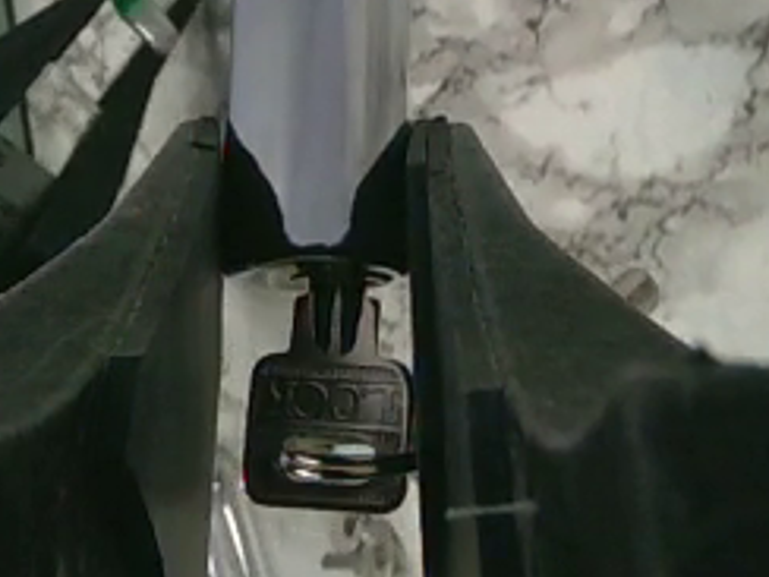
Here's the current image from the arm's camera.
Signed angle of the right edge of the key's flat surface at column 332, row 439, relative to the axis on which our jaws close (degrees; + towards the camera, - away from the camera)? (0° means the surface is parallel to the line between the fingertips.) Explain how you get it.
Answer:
Normal (right, down, forward): [0.21, -0.33, -0.92]
Line between the fingertips: [1.00, -0.01, -0.02]
Result: -13
